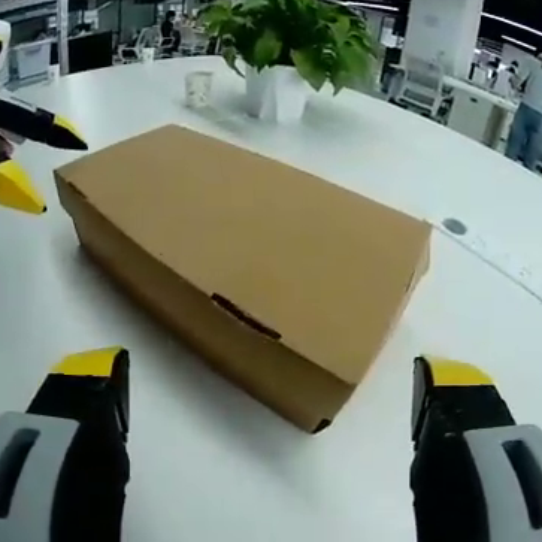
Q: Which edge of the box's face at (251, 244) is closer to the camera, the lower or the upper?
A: the lower edge
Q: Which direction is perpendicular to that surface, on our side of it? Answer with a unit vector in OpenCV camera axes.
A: [0.09, -0.71, -0.70]
